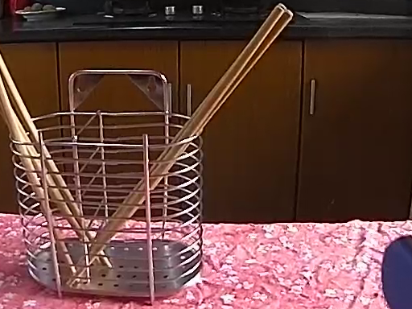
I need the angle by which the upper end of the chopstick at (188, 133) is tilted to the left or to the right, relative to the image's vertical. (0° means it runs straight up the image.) To the right by 39 degrees.
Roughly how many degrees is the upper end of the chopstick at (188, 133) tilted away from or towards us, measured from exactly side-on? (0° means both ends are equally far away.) Towards us by 7 degrees.
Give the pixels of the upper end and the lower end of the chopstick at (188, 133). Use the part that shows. (287, 7) and (88, 257)
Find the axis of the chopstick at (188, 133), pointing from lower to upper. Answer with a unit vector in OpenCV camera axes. [0.62, -0.77, -0.12]
